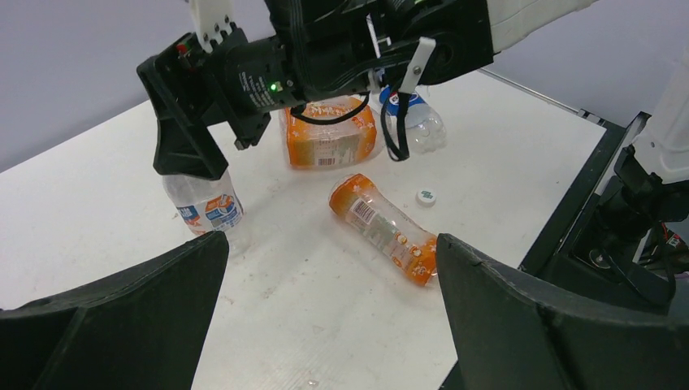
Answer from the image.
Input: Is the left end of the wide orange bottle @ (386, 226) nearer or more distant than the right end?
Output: more distant
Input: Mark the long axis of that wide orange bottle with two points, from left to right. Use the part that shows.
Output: (337, 182) and (437, 272)
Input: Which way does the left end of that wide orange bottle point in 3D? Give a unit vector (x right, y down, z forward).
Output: [-0.67, -0.61, 0.43]
